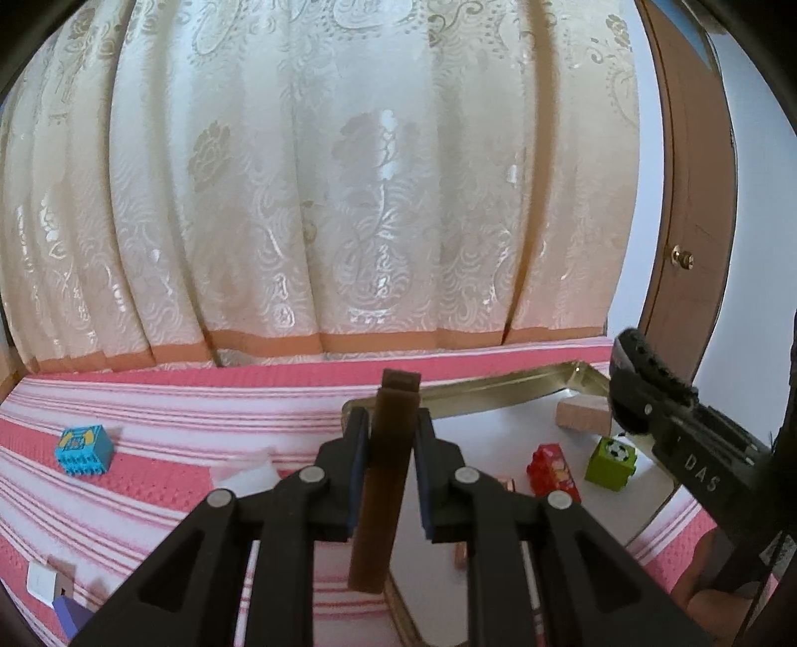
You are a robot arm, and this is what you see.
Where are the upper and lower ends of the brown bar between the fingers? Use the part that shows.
<406, 371> and <364, 593>
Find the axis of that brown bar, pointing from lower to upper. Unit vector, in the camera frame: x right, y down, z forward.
(0.17, -0.98, 0.14)
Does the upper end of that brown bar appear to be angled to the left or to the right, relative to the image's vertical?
Right
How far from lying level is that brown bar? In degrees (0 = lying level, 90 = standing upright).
58°
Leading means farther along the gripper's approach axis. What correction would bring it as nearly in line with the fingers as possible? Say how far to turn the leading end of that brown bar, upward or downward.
Turn it down by 70°
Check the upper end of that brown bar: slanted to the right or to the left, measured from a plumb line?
Right
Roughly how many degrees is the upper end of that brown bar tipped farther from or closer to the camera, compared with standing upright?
Farther by 31°
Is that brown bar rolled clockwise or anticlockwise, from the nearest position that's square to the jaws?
Clockwise
